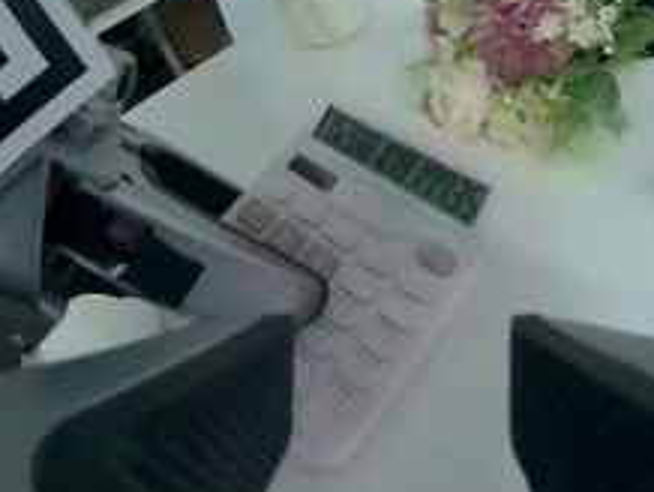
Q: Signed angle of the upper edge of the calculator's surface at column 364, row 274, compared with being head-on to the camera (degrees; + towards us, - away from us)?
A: -5
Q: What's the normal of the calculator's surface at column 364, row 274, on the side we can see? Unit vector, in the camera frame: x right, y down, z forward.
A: [-0.20, -0.15, -0.97]
